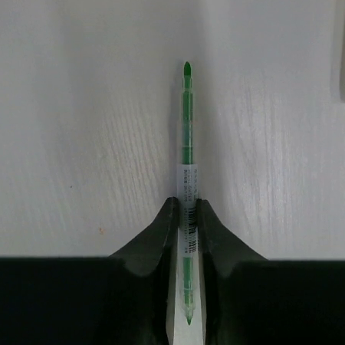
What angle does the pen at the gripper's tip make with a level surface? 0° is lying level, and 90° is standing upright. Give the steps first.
Ends: upper (186, 62); lower (188, 324)
Axis, lower to upper (right, down, forward): [-0.02, -0.98, -0.18]
Up: [-0.08, 0.26, -0.96]
Result: 4°
